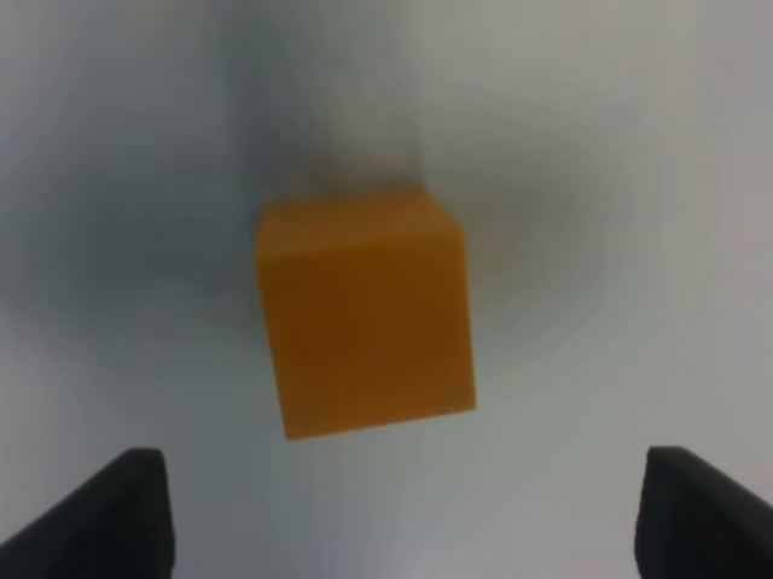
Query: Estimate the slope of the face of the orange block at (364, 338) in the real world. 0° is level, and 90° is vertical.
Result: 3 degrees
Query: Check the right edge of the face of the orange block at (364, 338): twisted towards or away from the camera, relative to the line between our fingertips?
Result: away
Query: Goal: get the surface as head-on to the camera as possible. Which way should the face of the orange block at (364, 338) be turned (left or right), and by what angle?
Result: turn it 8 degrees left
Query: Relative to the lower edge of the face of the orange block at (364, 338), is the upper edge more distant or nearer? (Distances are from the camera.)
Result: nearer
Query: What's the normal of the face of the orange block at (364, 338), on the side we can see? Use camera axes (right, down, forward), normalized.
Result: (0.15, 0.30, -0.94)
